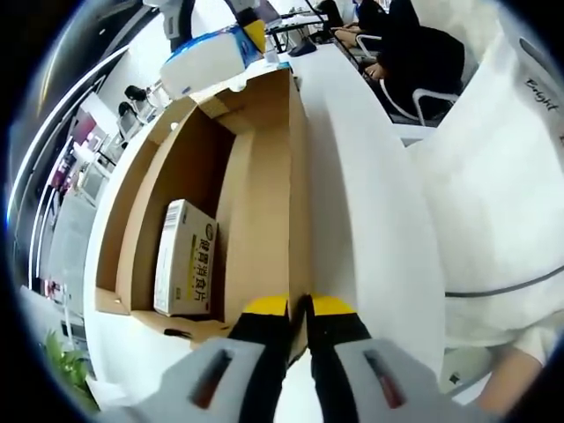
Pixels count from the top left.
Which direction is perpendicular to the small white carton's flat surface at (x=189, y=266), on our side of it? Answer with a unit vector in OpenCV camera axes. x=0.94, y=-0.11, z=-0.32
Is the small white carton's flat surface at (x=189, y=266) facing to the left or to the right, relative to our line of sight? Right
